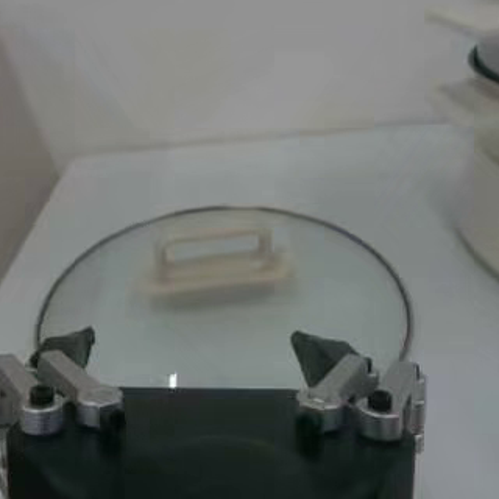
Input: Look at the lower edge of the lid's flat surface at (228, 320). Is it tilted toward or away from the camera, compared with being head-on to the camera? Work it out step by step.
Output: Normal (right, down, forward): (-0.04, -0.81, -0.58)
Result: toward
